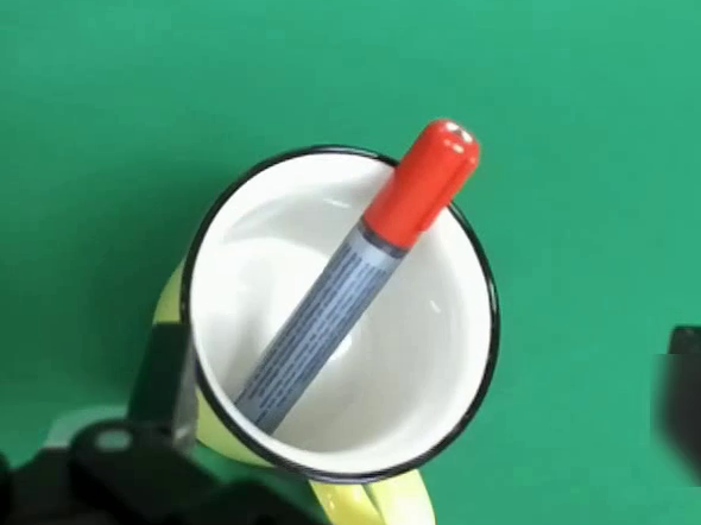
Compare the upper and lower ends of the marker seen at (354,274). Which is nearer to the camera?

the upper end

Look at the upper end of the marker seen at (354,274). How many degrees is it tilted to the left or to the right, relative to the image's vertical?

to the right by 36°

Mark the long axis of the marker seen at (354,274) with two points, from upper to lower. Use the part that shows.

(461,126) and (249,420)

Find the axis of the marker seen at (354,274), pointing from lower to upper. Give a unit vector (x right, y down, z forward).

x=0.54, y=-0.76, z=-0.36

